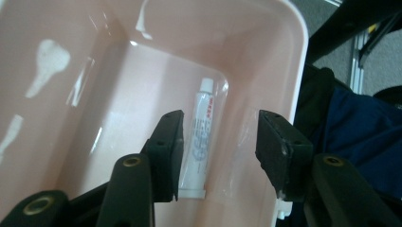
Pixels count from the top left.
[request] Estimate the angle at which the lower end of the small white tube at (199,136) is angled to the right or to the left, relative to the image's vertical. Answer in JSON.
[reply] {"direction": "left", "degrees": 8}
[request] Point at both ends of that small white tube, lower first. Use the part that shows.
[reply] (190,198) and (208,78)
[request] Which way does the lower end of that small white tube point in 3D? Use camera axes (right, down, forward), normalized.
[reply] (-0.15, 0.98, -0.14)
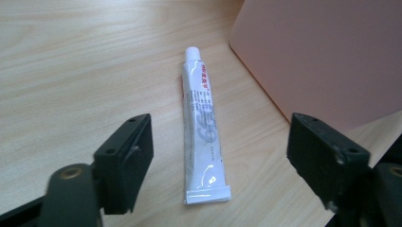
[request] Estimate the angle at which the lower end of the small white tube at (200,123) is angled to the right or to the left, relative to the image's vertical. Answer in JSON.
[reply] {"direction": "right", "degrees": 6}
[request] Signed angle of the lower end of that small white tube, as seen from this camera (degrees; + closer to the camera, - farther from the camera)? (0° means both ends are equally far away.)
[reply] 19
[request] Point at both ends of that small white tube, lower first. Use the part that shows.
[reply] (208,202) and (192,47)
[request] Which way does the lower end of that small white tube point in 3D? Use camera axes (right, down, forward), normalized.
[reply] (0.10, 0.94, -0.33)
